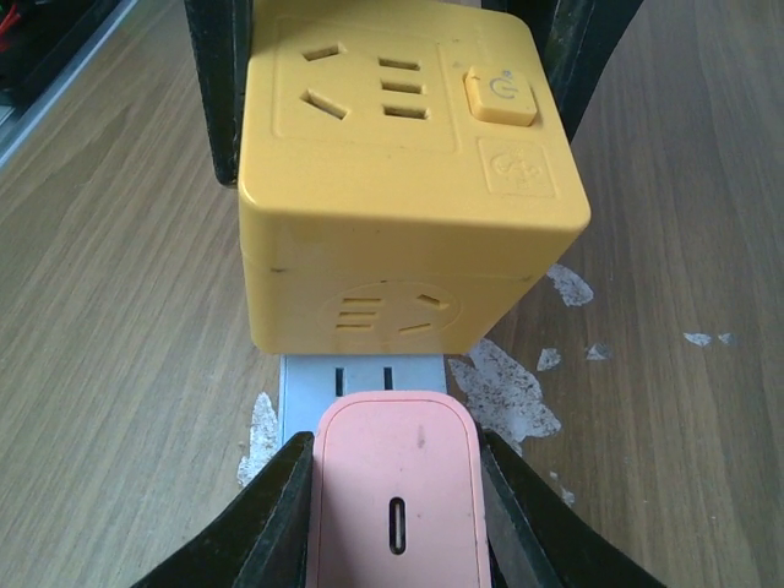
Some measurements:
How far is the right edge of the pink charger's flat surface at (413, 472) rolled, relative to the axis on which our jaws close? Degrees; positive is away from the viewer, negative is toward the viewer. 0
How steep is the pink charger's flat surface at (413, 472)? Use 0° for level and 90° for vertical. 5 degrees.
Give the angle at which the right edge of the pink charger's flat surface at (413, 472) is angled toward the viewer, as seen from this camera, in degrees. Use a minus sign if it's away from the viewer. -2
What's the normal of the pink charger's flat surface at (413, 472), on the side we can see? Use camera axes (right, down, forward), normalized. [-0.01, -0.44, -0.90]
